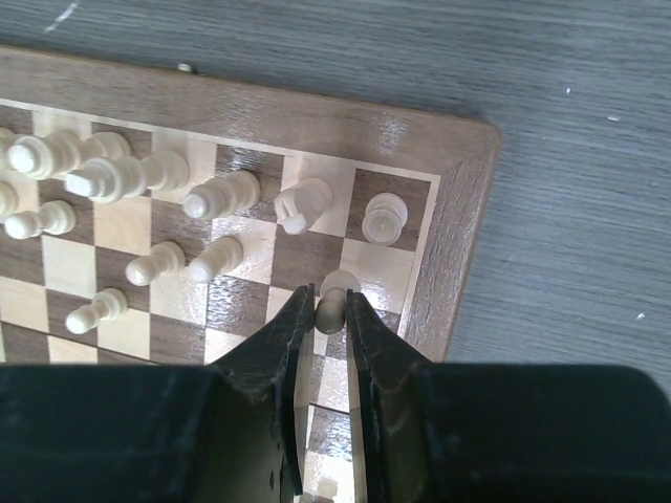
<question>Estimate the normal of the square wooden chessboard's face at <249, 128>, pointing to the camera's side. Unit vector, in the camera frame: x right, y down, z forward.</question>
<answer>[-0.19, 0.28, -0.94]</answer>
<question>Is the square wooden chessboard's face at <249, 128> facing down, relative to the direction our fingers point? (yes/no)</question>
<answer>no</answer>
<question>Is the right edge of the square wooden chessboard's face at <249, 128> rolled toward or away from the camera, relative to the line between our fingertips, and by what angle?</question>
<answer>10 degrees toward</answer>
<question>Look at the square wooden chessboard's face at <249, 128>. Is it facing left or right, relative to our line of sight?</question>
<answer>left</answer>
